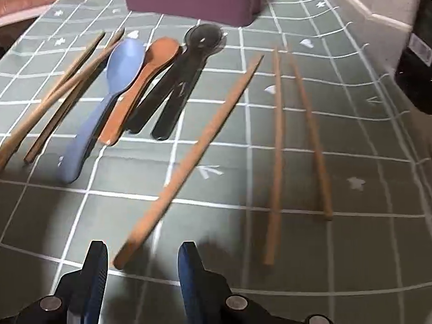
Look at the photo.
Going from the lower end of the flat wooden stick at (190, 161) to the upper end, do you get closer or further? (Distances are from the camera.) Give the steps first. Ends: upper (262, 53); lower (115, 267)
Axis, lower to upper (right, down, forward): (0.43, -0.69, 0.59)
Result: further
